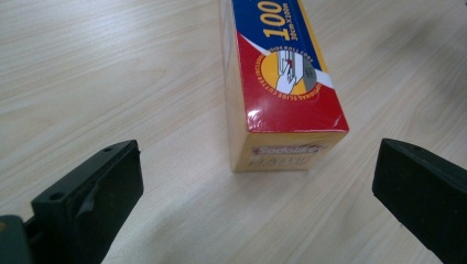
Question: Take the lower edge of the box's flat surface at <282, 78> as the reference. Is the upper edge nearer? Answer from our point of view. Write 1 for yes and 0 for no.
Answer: 0

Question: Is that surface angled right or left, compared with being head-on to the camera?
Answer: Right.

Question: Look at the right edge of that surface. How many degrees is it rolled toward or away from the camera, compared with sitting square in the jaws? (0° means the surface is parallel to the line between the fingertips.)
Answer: 8 degrees away.

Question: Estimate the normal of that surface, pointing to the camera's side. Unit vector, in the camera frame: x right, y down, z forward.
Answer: [0.13, -0.47, -0.88]

